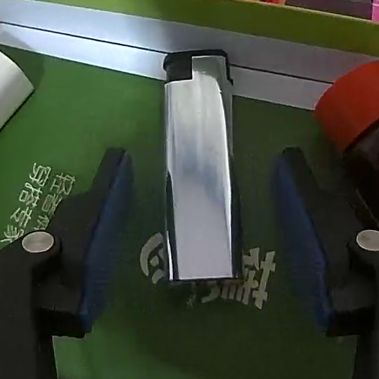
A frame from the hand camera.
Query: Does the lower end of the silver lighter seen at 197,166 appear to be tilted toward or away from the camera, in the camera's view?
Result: toward
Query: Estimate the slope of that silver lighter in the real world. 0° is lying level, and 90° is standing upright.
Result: 3°
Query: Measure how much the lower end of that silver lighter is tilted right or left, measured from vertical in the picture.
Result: right by 4°
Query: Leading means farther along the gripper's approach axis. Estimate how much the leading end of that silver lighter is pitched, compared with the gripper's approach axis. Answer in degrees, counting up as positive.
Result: 41
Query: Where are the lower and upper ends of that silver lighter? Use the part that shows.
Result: 206,281 and 190,50
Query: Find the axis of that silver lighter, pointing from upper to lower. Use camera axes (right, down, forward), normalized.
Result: [0.06, 0.96, -0.27]
